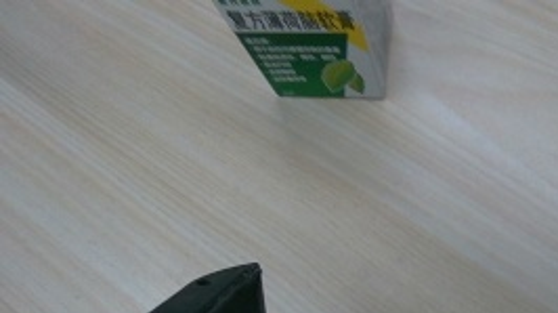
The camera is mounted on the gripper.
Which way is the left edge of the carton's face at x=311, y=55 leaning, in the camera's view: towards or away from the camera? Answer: Away
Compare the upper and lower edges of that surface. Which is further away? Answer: Lower
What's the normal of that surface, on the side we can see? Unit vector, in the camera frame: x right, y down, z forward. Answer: [-0.16, 0.86, -0.48]
